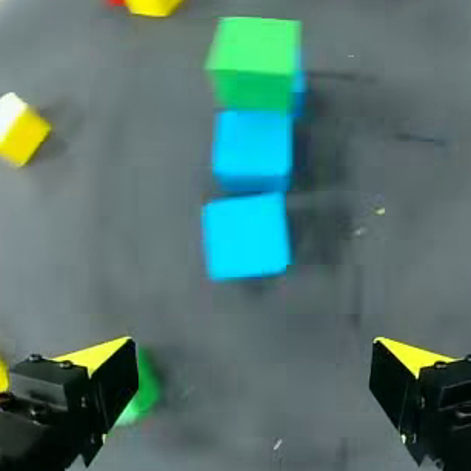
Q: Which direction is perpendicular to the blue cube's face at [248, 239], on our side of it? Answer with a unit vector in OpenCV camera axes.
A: x=-0.08, y=-0.15, z=-0.99
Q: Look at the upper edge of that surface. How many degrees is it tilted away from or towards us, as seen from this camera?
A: 8 deg away
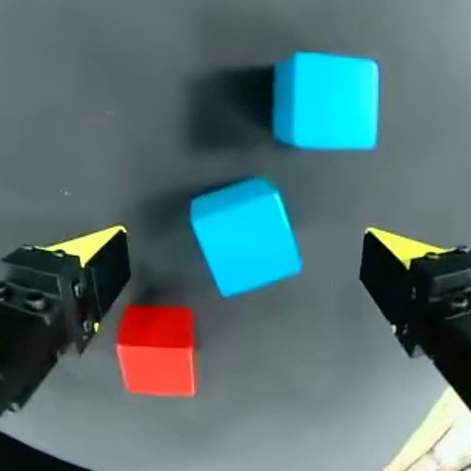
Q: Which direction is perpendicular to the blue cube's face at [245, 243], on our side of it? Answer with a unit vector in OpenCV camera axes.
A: x=0.08, y=0.38, z=-0.92
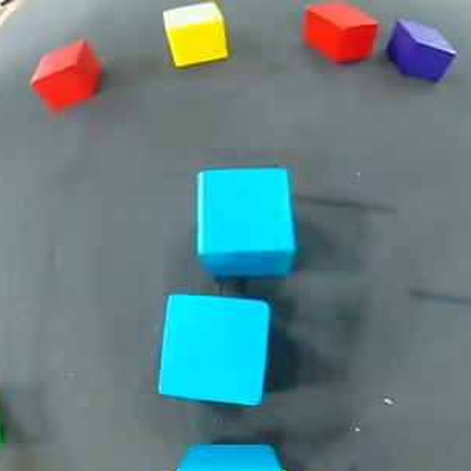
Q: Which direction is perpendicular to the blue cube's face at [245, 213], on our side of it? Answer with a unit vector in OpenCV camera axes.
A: x=-0.06, y=-0.37, z=-0.93
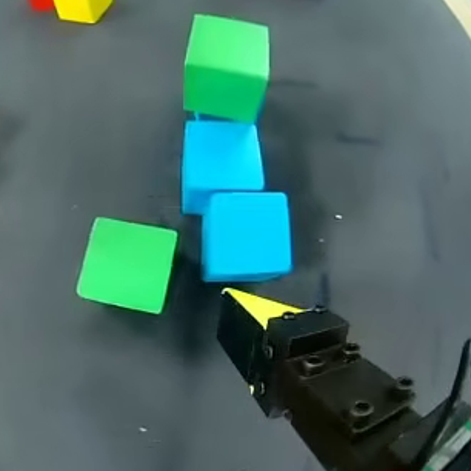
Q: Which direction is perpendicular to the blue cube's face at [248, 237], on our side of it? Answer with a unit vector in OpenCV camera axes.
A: x=0.21, y=-0.24, z=-0.95
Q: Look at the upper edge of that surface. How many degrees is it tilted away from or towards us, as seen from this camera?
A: 14 deg away
